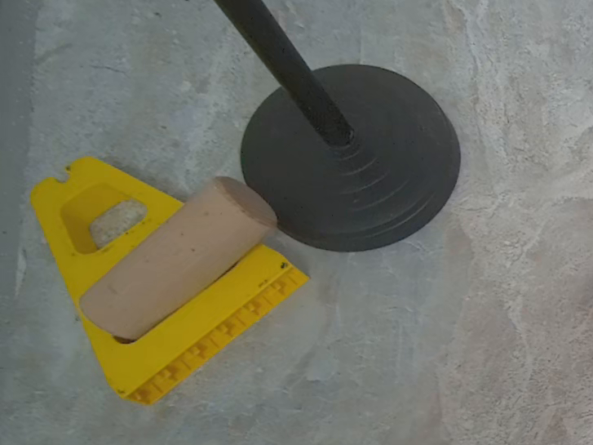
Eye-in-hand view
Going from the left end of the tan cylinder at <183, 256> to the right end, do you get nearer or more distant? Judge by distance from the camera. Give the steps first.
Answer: Ends: right <255, 191>; left <103, 330>
Axis, left to right (right, down, forward): (0.65, -0.70, -0.32)
Result: Nearer.
